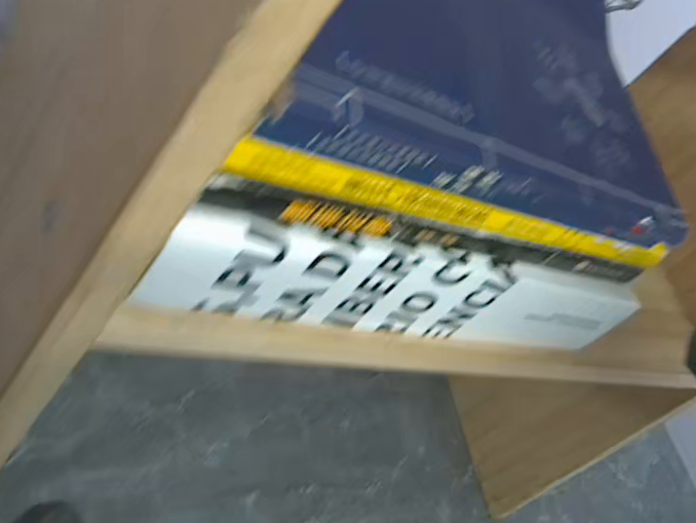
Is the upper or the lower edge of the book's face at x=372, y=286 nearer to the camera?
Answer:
Upper
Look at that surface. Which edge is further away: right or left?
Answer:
Right
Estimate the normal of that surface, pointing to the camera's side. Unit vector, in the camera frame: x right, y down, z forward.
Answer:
x=0.25, y=0.83, z=-0.50
